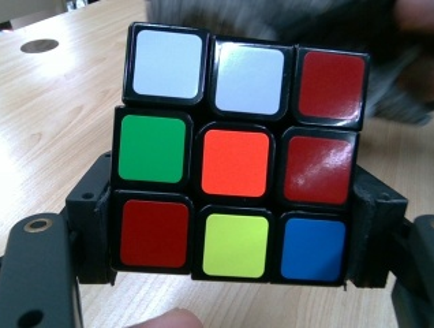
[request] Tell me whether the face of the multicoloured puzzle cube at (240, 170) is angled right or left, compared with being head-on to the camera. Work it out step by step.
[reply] Normal (right, down, forward): [0.11, 0.08, -0.99]
Result: Right
